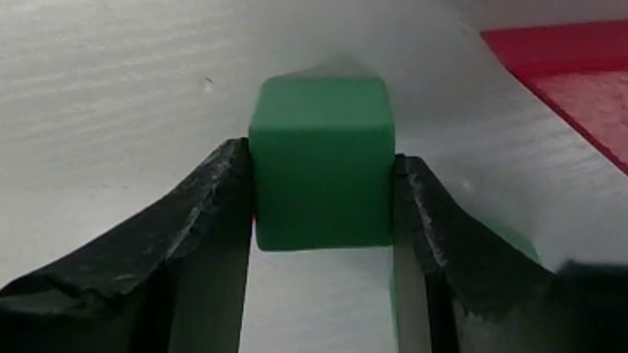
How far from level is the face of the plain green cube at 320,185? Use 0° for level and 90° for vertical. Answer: 2 deg
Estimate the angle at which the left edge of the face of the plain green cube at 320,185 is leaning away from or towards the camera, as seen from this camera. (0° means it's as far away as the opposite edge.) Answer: Away from the camera by 1 deg
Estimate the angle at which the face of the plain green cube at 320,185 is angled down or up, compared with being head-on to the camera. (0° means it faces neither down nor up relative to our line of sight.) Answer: Down by 29 deg
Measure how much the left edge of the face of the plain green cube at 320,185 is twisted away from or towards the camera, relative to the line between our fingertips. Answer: Towards the camera by 2 deg
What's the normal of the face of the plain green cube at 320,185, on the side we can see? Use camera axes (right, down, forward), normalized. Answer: x=-0.02, y=0.47, z=-0.88
